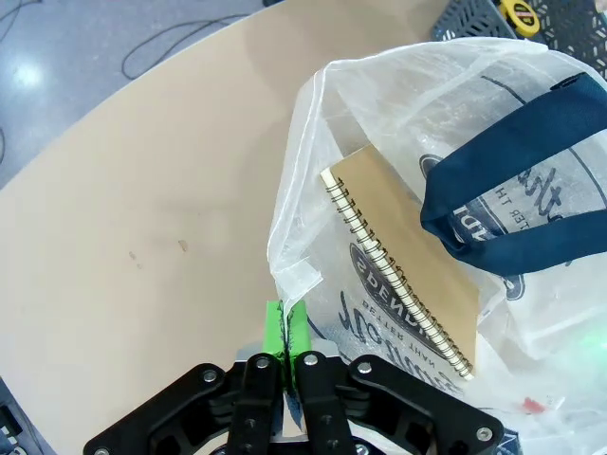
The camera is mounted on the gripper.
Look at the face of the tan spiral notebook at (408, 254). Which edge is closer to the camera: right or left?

Left.

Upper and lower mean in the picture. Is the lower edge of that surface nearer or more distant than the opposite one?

Nearer.

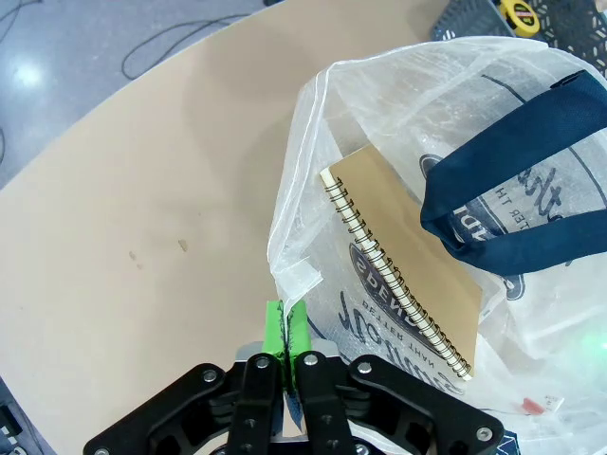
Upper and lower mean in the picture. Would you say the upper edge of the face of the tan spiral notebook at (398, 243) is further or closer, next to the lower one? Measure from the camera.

Further.

